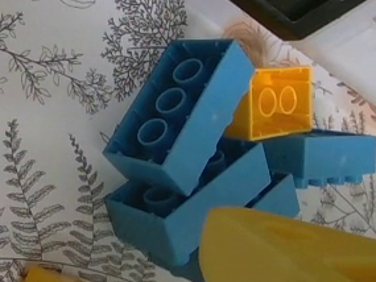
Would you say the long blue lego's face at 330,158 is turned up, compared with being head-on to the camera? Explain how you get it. Normal (right, down, forward): x=0.78, y=0.14, z=-0.61
Result: No
